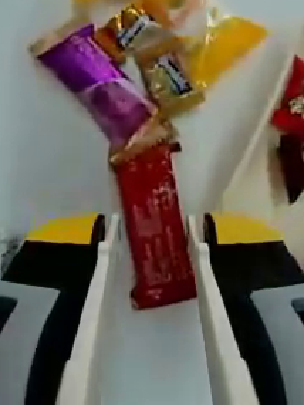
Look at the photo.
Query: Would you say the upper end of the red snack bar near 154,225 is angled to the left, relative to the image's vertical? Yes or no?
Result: Yes.
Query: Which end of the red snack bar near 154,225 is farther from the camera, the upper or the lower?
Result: Lower.
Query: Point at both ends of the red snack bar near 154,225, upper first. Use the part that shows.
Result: 139,144 and 170,305
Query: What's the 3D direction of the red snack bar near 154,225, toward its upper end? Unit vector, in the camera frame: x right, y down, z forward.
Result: (-0.17, -0.98, -0.08)
